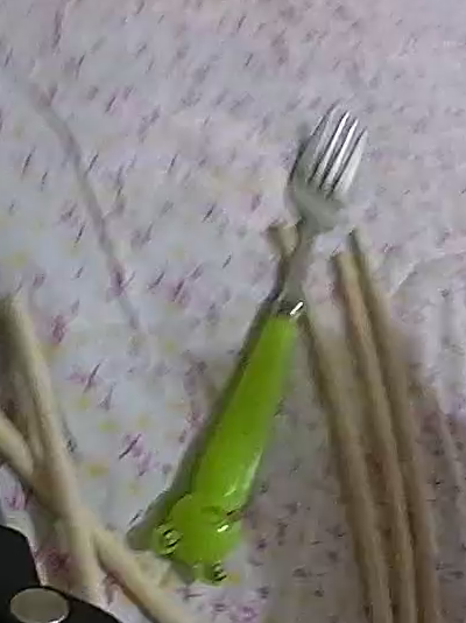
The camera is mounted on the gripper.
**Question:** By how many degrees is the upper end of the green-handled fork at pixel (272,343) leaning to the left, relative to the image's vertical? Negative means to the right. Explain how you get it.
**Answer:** Ends: upper (340,107); lower (176,568)
Result: -20

